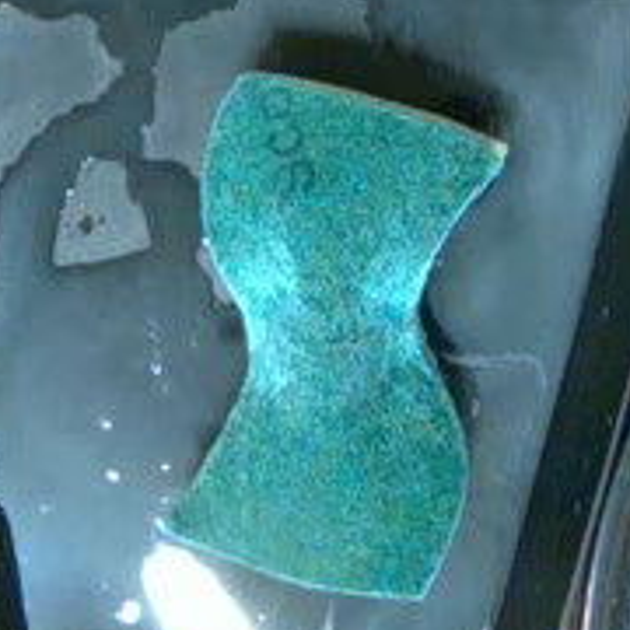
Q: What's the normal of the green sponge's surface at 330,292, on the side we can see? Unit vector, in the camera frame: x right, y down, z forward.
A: x=-0.02, y=0.24, z=-0.97
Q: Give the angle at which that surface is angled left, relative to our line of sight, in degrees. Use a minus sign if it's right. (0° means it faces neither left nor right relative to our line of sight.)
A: 0
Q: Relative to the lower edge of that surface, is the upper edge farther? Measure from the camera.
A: No
